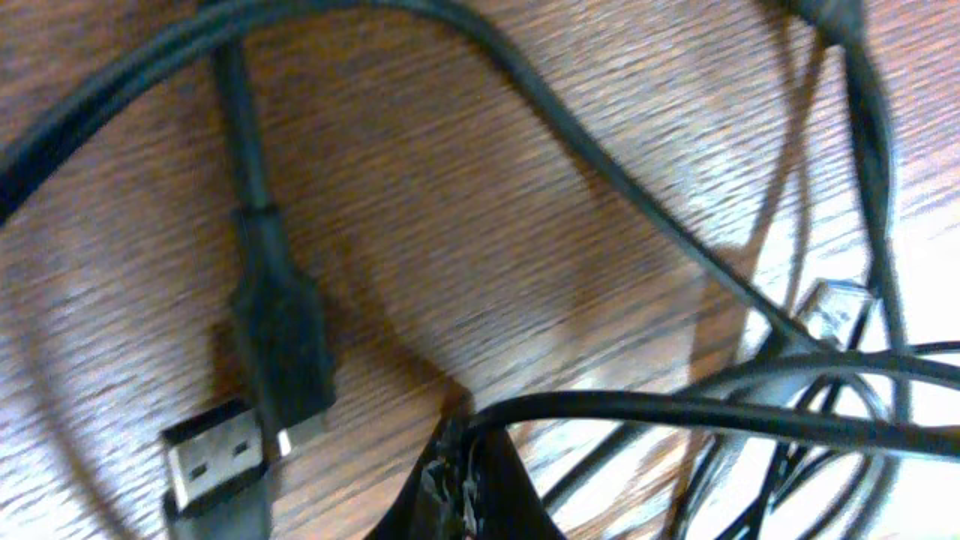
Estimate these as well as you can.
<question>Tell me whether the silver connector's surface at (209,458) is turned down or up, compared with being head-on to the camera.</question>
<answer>down</answer>
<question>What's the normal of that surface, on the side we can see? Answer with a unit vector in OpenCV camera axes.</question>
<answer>(0.34, 0.34, -0.88)</answer>
